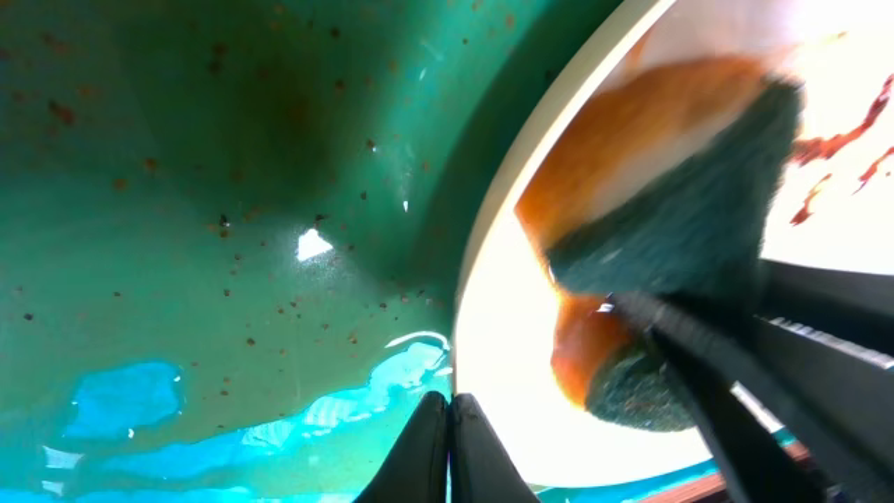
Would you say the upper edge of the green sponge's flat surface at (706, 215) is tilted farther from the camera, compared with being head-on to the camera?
no
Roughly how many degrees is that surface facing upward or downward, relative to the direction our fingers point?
downward by 2 degrees
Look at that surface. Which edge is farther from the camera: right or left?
the right edge
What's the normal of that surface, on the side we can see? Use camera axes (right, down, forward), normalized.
x=0.15, y=0.46, z=-0.87
